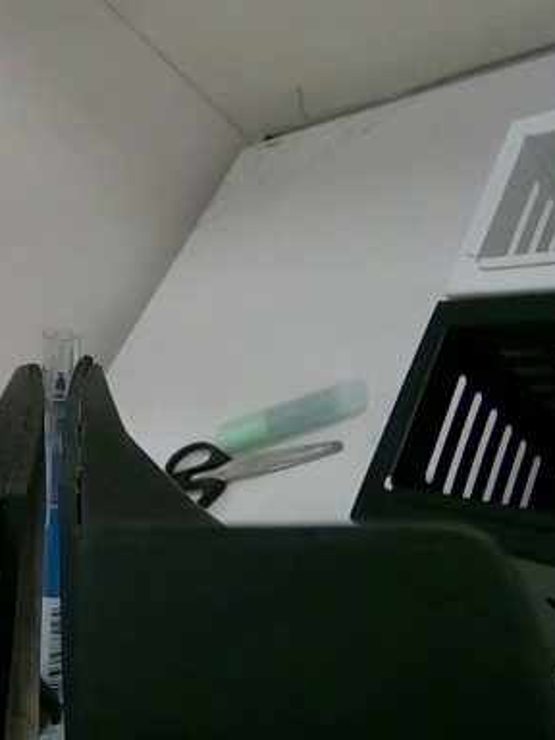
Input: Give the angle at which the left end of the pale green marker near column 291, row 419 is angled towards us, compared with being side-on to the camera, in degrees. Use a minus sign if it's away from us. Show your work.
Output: Ends: left column 217, row 444; right column 368, row 393
Axis, right to left (right, down, forward): x=-0.85, y=0.34, z=0.40
Result: -24
